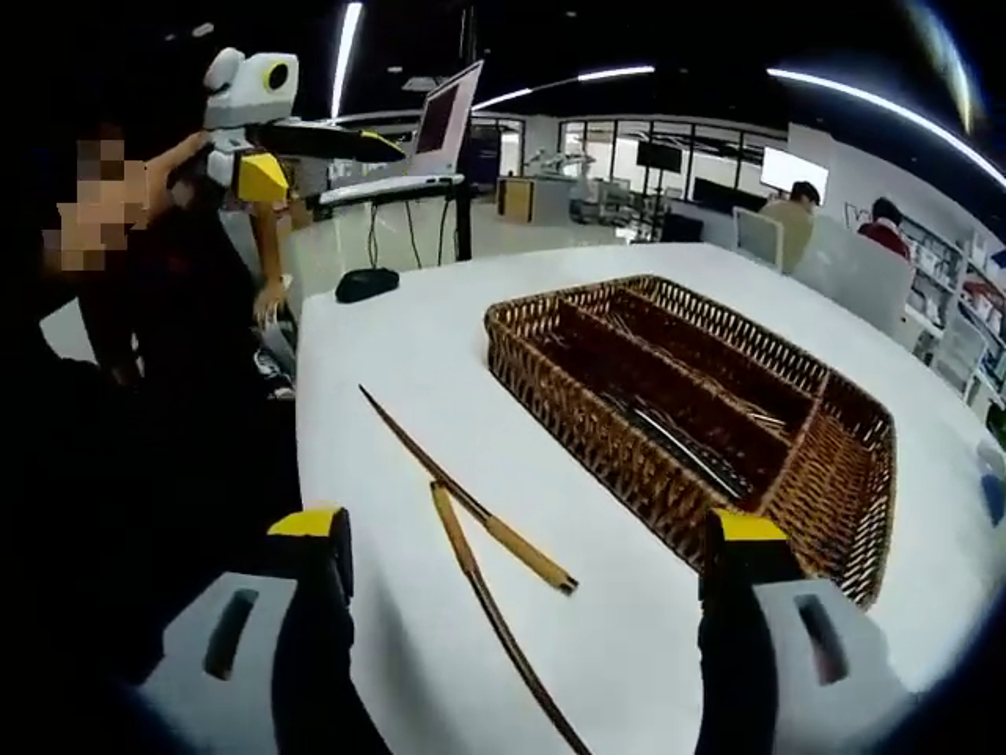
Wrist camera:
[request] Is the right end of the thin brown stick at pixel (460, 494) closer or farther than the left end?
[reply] closer
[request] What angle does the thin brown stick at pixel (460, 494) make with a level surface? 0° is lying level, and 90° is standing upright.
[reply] 0 degrees
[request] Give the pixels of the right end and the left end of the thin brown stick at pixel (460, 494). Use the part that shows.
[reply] (574, 590) and (359, 385)
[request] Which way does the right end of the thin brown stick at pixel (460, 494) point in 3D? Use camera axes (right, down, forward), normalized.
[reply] [0.69, 0.43, -0.58]
